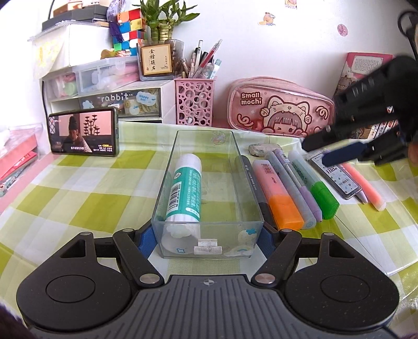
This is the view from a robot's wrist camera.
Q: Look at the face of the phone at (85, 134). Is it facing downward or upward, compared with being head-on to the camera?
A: downward
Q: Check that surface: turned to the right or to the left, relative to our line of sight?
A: to the left
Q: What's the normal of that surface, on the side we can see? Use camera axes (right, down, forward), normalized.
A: (-0.08, 0.31, -0.95)
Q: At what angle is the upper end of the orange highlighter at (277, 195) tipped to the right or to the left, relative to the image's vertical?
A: 25° to the left
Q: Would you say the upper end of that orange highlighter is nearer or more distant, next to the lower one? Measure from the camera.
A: more distant
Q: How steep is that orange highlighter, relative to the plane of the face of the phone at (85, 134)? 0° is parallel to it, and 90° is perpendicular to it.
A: 69°
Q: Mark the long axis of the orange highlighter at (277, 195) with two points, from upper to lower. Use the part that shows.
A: (258, 158) and (293, 232)
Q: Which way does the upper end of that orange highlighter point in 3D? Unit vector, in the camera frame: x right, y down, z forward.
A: (-0.09, -0.60, 0.80)
